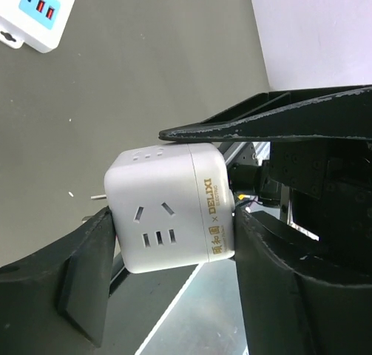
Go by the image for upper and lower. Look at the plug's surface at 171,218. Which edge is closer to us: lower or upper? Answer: upper
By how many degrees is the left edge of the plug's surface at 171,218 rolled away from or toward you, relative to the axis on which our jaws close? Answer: toward by 1 degree
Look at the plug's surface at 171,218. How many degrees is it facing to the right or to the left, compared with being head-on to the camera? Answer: 0 degrees
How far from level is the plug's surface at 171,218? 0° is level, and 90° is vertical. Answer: 46 degrees
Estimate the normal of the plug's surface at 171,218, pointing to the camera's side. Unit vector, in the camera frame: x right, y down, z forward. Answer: (0.05, 0.17, -0.99)
